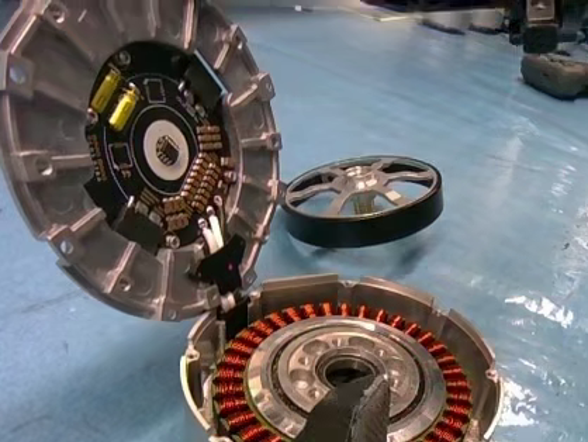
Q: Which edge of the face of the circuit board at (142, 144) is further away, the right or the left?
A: right
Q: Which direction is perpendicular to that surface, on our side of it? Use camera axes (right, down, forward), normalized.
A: [0.84, 0.03, -0.54]
